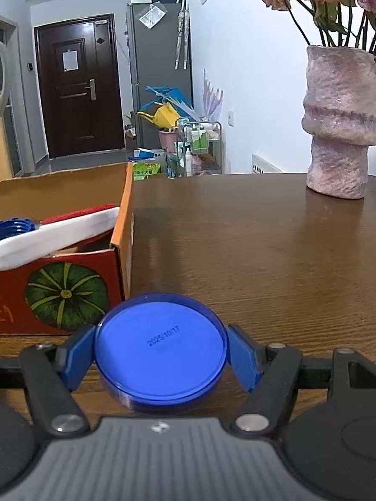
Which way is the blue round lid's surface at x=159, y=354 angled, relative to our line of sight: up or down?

Up.

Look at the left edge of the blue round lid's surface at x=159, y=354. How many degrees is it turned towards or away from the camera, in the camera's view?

3 degrees towards.

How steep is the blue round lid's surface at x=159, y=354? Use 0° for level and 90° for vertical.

11 degrees.

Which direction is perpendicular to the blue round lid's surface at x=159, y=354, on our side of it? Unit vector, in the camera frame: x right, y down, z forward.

[0.10, -0.78, -0.62]

